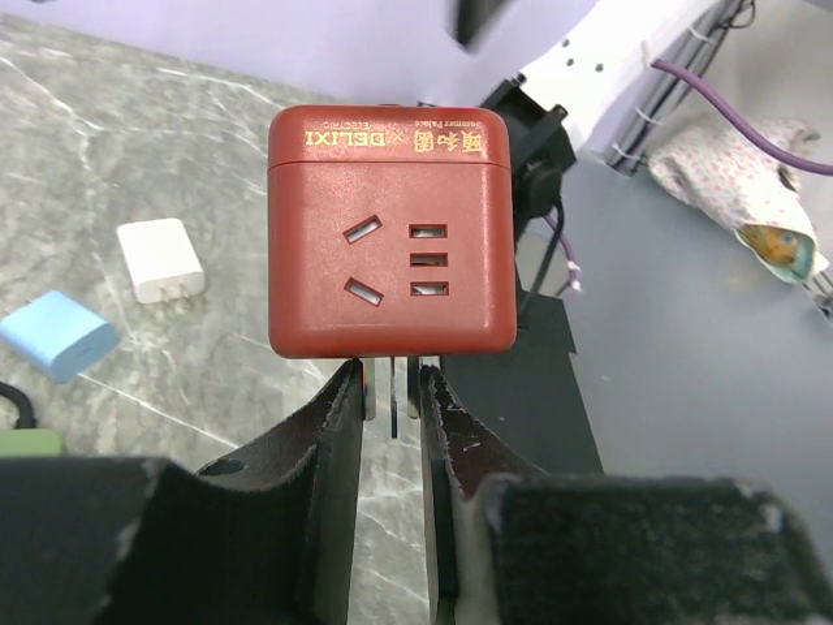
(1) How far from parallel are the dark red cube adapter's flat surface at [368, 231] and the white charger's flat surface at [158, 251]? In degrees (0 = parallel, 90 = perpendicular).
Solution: 41 degrees.
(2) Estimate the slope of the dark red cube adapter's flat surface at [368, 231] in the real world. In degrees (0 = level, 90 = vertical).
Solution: 43 degrees.
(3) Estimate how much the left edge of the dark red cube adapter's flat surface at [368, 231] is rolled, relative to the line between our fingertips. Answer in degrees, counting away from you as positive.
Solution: -3
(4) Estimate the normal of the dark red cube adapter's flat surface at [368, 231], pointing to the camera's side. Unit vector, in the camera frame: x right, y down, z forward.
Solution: x=0.05, y=-0.03, z=-1.00
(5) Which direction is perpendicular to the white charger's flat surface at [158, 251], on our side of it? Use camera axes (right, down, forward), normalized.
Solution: x=0.27, y=-0.64, z=-0.72
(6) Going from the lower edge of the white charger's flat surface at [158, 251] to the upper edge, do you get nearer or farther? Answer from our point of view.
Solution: Farther.
